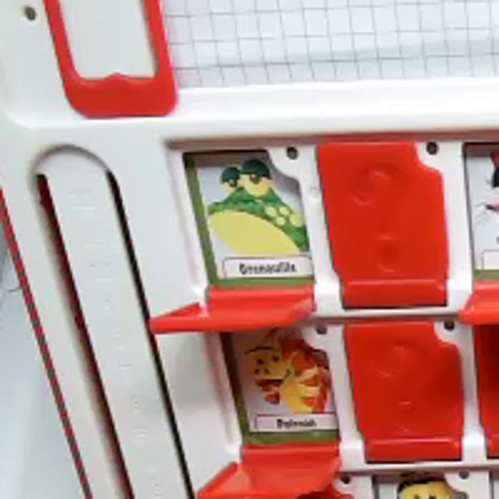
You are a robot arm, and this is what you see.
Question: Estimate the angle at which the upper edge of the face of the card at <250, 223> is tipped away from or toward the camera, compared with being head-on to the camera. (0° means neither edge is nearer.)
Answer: 6 degrees toward the camera.

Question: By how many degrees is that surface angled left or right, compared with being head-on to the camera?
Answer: 19 degrees left.

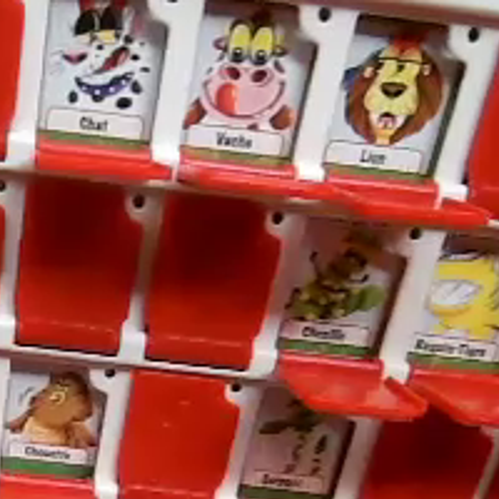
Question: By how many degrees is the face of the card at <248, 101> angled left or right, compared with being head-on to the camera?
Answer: 13 degrees right.

